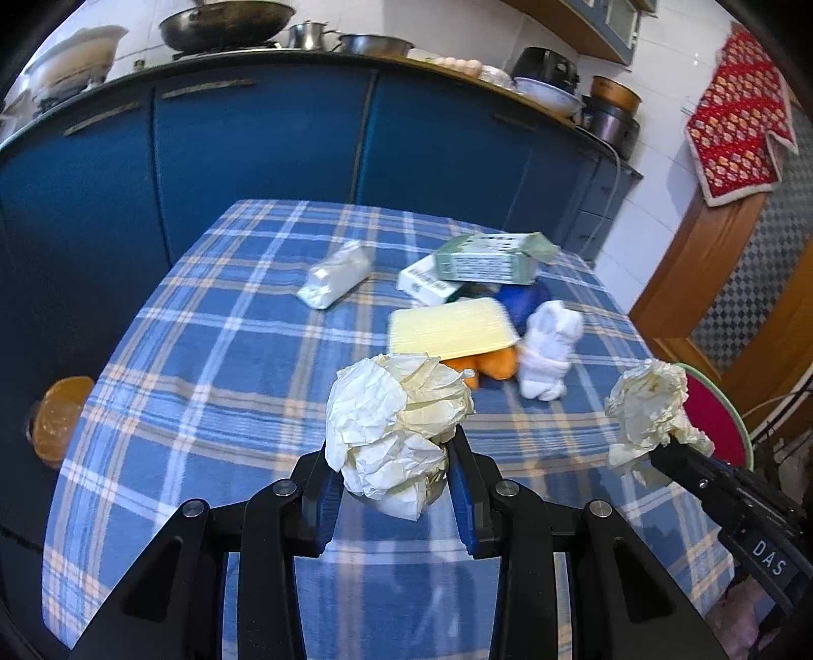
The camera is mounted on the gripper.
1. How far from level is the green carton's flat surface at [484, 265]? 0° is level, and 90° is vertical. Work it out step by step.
Normal (right, down, forward): (-0.53, 0.46, -0.71)
Up: (0.19, -0.72, -0.66)
Result: 88°
